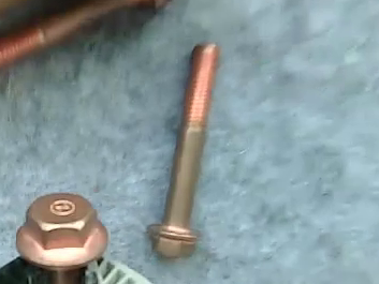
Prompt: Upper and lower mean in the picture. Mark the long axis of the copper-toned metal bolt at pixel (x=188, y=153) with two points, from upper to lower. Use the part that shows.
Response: (x=208, y=43) and (x=170, y=257)

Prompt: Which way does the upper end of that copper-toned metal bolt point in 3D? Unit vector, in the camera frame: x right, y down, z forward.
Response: (0.16, -0.99, 0.07)

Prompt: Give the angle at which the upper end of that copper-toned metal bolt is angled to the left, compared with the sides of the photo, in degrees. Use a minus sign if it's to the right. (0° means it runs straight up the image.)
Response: -10

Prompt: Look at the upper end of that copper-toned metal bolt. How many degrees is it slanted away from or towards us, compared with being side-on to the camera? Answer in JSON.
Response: {"direction": "away", "degrees": 3}

